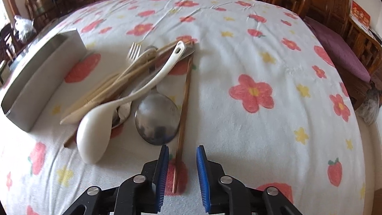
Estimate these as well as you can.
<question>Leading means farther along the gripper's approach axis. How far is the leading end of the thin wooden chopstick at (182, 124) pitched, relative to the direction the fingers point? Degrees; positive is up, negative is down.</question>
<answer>43</answer>
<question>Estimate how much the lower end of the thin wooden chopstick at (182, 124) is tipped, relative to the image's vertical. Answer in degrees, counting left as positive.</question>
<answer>7</answer>
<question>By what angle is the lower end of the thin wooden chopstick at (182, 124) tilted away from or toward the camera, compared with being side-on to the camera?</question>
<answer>35 deg toward.</answer>
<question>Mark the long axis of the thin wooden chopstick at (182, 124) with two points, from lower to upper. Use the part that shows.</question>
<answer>(173, 194) and (191, 54)</answer>
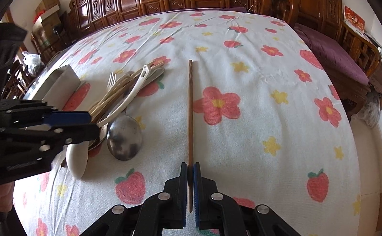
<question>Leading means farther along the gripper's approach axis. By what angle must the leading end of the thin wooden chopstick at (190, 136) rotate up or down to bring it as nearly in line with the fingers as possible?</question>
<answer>Turn it 43 deg down.</answer>
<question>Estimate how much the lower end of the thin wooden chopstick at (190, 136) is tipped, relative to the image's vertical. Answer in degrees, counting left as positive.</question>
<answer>0</answer>
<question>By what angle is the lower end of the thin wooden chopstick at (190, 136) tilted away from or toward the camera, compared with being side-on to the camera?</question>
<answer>41 deg toward.</answer>
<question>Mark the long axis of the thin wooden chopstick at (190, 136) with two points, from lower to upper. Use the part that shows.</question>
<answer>(190, 212) and (190, 59)</answer>
